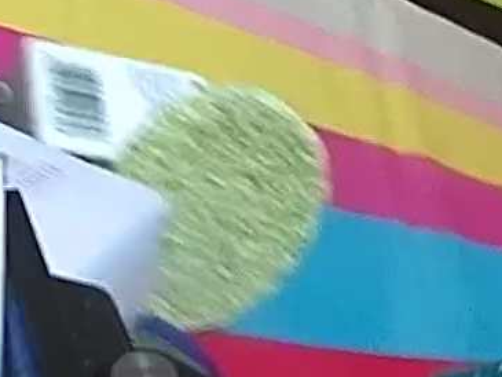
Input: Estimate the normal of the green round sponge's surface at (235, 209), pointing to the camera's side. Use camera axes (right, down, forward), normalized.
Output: (0.58, 0.42, -0.70)
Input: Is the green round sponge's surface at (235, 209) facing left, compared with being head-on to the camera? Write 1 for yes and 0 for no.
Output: 0
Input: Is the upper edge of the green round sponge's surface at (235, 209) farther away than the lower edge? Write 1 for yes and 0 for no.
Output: 0
